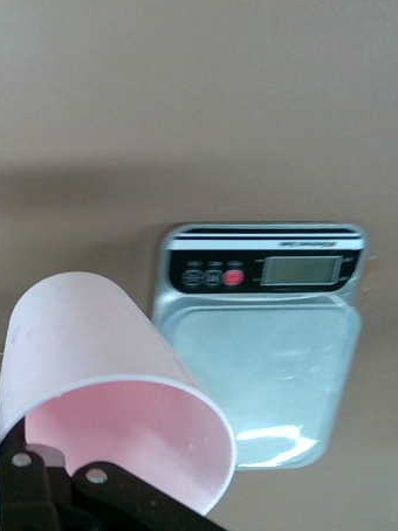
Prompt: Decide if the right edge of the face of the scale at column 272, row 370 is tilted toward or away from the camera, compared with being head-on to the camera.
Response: Away.

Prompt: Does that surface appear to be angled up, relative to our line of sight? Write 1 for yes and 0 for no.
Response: 0

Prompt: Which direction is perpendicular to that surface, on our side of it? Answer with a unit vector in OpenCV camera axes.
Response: [0.37, 0.37, -0.85]

